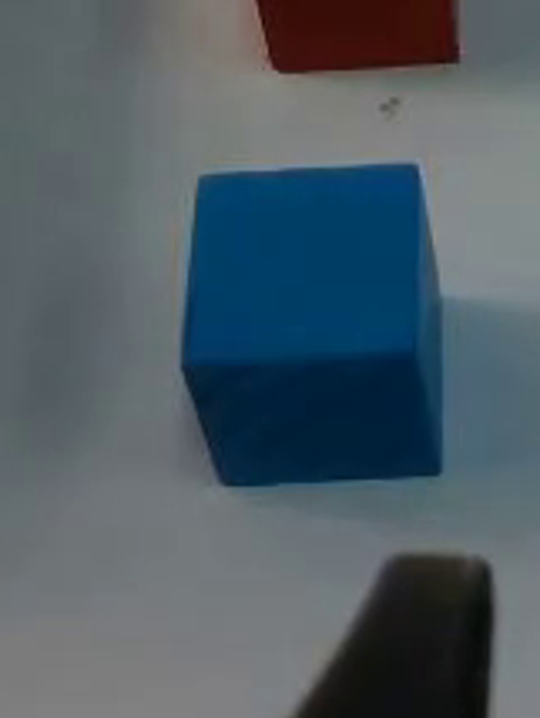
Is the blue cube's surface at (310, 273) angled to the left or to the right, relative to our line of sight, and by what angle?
To the left by 9 degrees.
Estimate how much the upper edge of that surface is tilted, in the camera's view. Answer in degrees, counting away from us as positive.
39
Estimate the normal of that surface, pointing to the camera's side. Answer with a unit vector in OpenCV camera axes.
(-0.13, -0.59, -0.80)
